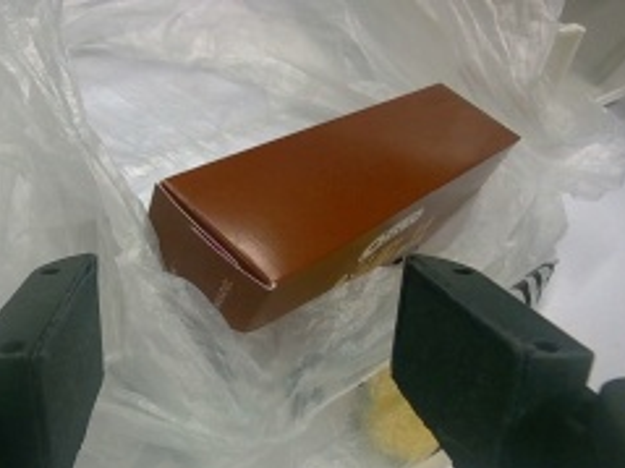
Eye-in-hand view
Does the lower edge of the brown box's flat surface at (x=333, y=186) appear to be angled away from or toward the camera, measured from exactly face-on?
toward
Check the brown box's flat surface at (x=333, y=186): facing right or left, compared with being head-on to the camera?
right
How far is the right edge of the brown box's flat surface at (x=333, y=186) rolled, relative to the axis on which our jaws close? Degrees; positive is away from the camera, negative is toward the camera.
17
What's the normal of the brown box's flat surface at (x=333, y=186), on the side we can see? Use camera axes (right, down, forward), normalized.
(0.40, -0.70, -0.59)
